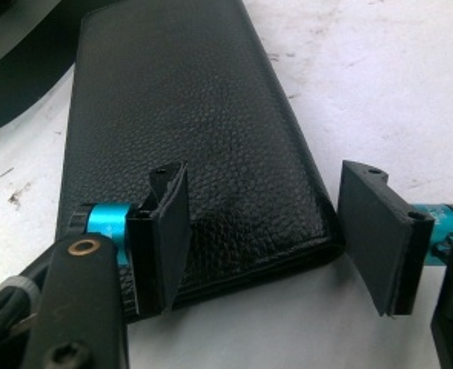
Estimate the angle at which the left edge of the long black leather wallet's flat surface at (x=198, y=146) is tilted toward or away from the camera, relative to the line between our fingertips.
16 degrees away
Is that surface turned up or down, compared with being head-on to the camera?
up
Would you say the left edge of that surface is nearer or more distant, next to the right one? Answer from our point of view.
more distant
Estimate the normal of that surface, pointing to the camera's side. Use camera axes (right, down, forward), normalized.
[-0.29, -0.49, -0.82]
